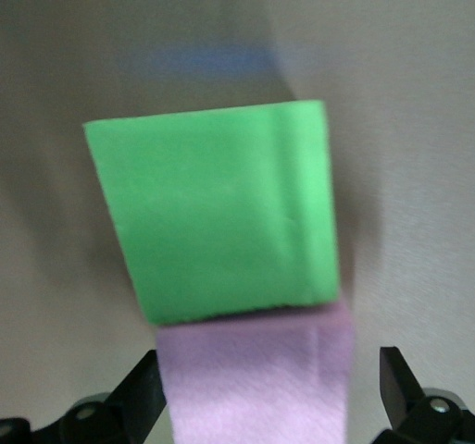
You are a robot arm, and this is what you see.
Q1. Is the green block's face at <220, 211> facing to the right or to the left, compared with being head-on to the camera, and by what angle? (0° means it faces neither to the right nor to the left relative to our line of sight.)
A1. to the left by 9°

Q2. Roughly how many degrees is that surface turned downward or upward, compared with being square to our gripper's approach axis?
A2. downward by 11°

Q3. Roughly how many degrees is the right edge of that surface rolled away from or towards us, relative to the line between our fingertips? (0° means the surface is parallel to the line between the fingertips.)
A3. away from us by 3°

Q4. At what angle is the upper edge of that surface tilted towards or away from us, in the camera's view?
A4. towards us by 16°

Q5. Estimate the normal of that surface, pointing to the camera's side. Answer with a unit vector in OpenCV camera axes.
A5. [-0.10, 0.30, -0.95]

